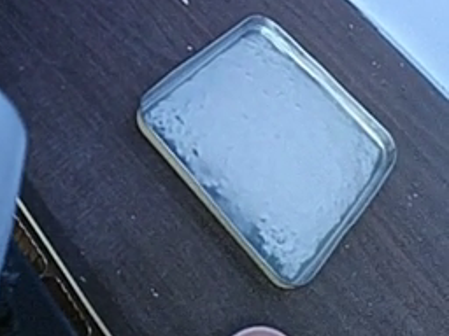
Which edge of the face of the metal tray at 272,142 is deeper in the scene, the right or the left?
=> the right edge
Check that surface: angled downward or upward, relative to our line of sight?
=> upward
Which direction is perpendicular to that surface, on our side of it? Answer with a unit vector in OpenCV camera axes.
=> [0.46, -0.45, -0.77]
